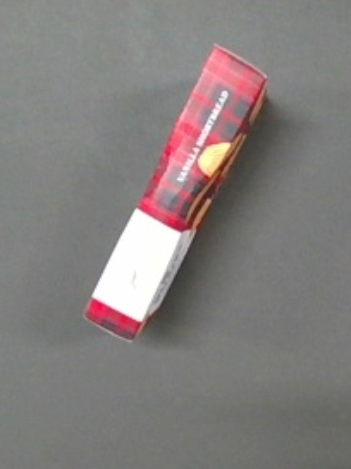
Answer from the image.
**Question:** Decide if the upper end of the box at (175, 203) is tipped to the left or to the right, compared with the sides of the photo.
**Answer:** Right.

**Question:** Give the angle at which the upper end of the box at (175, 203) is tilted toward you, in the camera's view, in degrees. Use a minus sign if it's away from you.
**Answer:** 5

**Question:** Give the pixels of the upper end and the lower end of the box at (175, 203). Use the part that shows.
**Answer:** (242, 61) and (114, 333)

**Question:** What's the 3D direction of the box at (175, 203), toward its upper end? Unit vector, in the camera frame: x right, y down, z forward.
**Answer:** x=0.44, y=-0.89, z=-0.12

